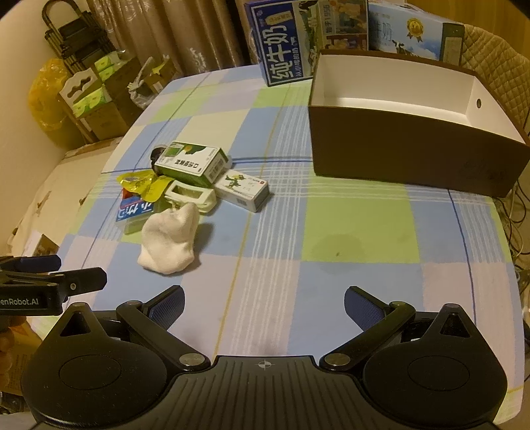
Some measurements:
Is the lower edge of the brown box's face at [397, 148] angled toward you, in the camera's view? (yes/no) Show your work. Normal (right, down, forward): (-0.22, 0.83, -0.52)
Result: No.
